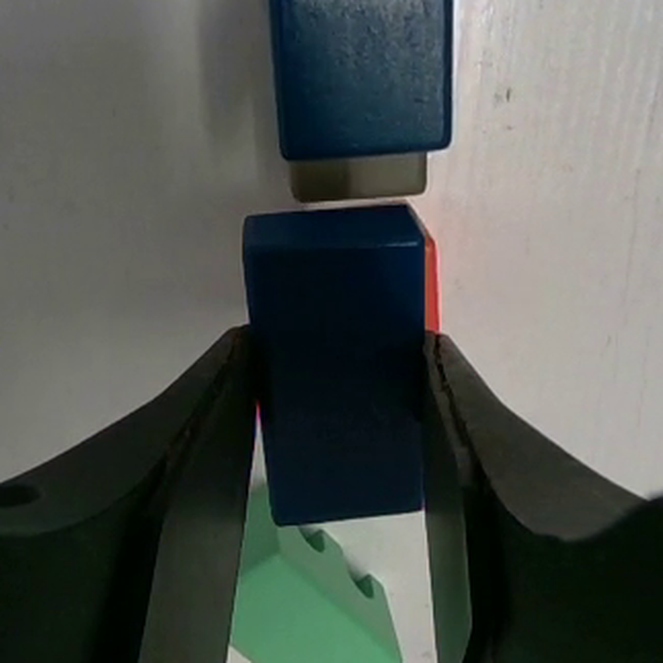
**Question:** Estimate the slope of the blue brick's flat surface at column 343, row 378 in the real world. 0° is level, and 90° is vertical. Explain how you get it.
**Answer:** Normal (right, down, forward): (0.04, 0.48, -0.88)
Up: (0.13, 0.46, -0.88)
Result: 5°

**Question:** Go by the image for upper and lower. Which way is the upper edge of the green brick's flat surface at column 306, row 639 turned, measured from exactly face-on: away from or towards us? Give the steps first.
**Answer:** Normal (right, down, forward): (0.14, 0.43, -0.89)
Result: towards

